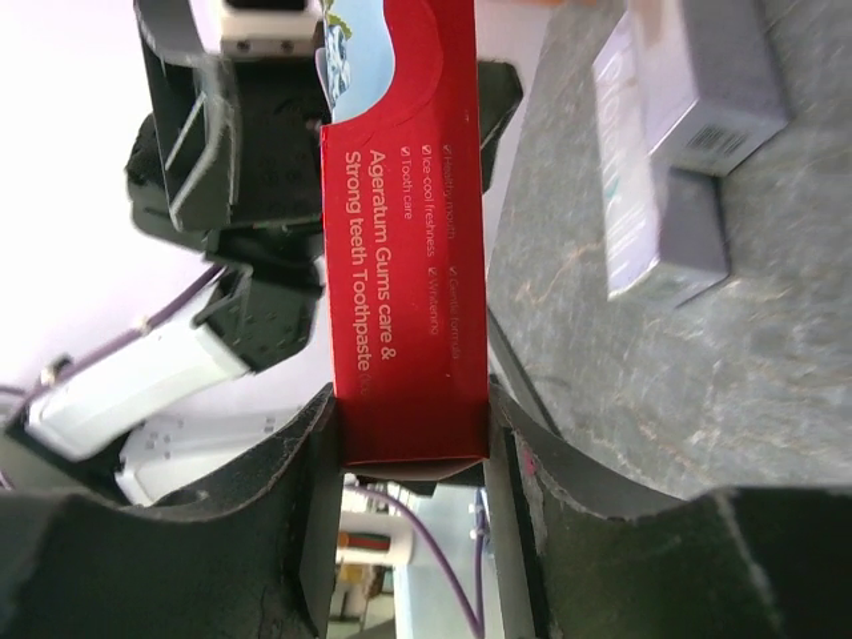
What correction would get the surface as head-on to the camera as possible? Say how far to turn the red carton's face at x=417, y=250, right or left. turn it 1° right
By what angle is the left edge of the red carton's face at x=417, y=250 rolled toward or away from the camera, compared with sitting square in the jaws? 1° away
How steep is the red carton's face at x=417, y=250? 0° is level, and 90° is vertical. 80°
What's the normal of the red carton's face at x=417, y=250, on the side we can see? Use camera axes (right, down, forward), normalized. x=0.00, y=0.03, z=-1.00
